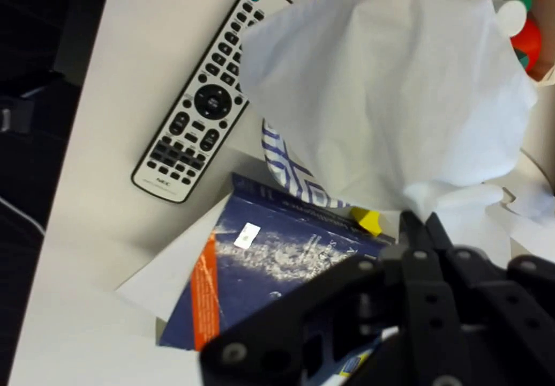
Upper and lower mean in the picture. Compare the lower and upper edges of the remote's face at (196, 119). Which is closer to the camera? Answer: the upper edge
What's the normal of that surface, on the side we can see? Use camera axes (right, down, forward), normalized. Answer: x=0.15, y=0.41, z=-0.90
